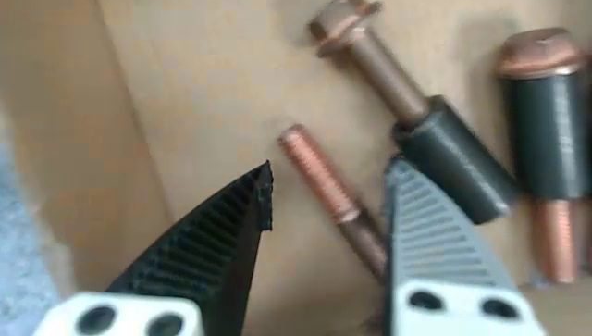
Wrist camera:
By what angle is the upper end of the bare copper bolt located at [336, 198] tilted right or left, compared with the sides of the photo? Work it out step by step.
Ends: upper [287, 128]; lower [389, 274]
Result: 35° left

